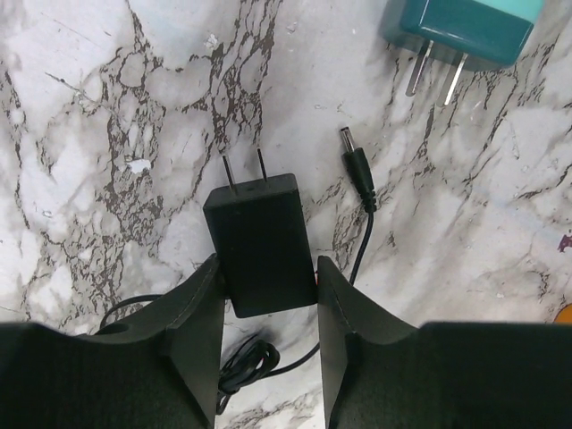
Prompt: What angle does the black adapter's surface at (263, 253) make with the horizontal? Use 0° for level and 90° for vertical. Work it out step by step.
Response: Normal (right, down, forward): [0.02, 0.35, -0.94]
Up: [0.04, 0.35, -0.93]
Result: 1 degree

